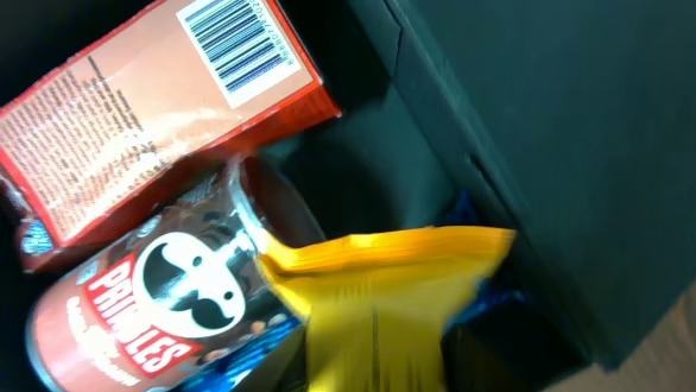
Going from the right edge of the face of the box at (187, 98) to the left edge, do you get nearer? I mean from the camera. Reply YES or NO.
NO
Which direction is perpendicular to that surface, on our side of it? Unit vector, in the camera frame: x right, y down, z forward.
[-0.10, 0.03, -0.99]
